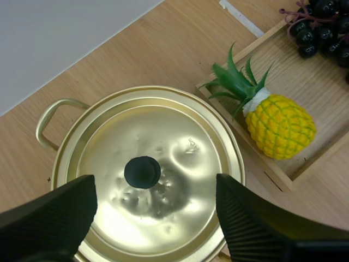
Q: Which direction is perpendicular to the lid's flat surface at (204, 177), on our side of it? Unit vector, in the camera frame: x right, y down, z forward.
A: x=-0.06, y=-0.27, z=-0.96
